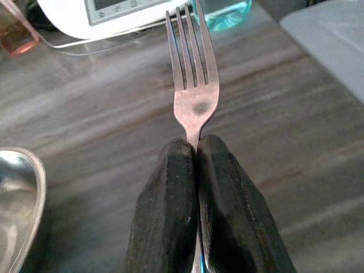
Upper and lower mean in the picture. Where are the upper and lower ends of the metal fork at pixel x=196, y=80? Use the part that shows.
x=205, y=0 and x=188, y=150
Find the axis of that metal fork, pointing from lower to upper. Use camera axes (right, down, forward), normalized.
[0.12, -0.90, 0.42]
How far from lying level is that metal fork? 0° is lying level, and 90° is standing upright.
13°
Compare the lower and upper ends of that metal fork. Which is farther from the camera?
upper
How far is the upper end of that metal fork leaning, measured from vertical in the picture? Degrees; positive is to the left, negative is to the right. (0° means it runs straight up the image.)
-7
